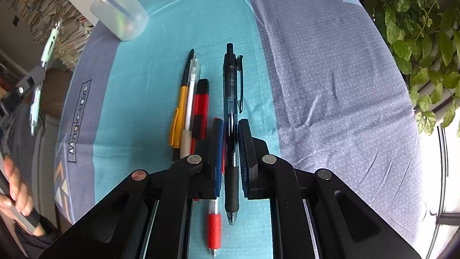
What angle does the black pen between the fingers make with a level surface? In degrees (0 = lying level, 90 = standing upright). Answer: 7°
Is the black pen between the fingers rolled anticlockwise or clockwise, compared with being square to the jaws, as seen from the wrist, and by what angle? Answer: 1° clockwise
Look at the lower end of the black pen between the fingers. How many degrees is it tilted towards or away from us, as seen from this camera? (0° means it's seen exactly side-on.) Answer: 4° towards
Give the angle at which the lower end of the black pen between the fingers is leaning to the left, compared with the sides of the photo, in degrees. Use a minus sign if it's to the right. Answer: 0
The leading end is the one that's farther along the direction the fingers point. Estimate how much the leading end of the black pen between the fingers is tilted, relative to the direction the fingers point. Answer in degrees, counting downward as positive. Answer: -54
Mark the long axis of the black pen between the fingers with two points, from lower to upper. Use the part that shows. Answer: 231,224 and 232,43
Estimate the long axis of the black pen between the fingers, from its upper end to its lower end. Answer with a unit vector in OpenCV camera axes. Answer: [-0.01, 1.00, -0.08]
